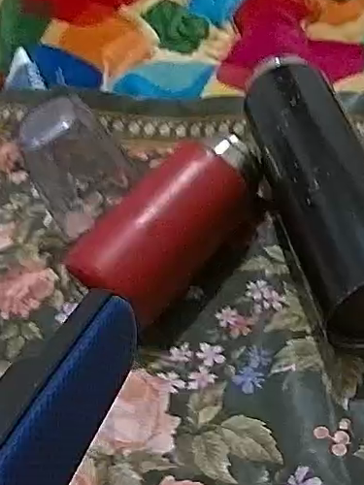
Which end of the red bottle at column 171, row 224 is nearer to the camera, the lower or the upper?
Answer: the lower end
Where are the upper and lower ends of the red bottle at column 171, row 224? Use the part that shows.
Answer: column 248, row 148 and column 96, row 301
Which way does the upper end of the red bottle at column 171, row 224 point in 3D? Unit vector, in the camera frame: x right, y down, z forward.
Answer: [0.67, -0.69, 0.28]
